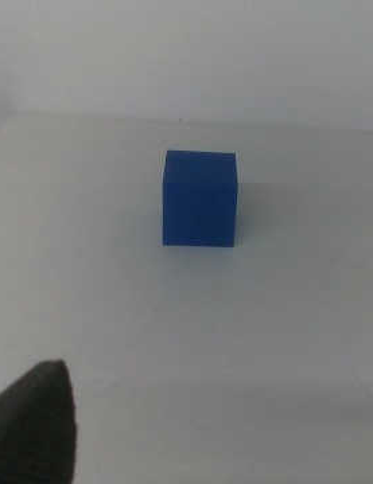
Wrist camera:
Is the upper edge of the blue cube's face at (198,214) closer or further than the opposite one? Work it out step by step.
Normal (right, down, forward): (-0.04, 0.61, -0.79)
Result: Closer.
